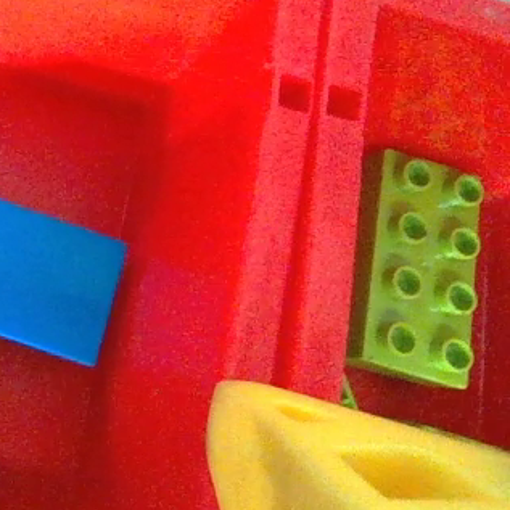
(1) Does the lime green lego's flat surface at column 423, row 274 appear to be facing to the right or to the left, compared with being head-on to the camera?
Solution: to the right
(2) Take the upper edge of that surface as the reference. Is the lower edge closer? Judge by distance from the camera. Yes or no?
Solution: yes
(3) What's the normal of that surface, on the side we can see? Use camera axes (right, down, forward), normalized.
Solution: [0.45, -0.14, -0.88]
